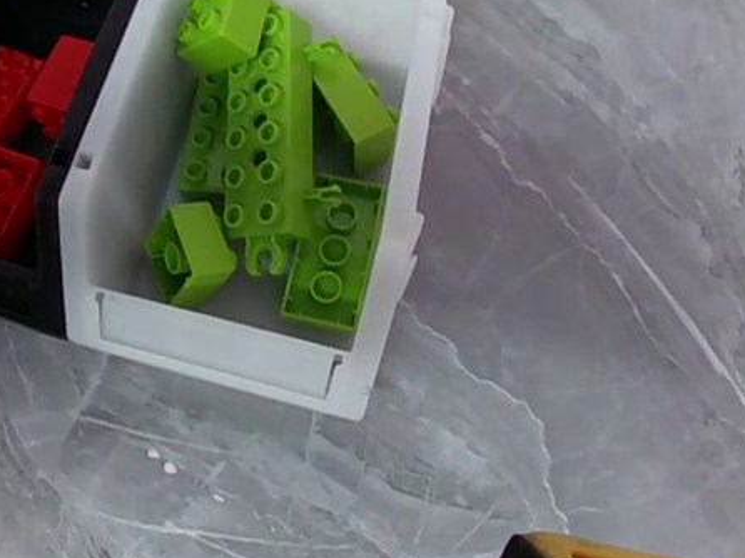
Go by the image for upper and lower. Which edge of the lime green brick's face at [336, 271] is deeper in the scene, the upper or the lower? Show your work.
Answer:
Normal (right, down, forward): x=-0.02, y=-0.22, z=-0.97
Result: The upper edge.
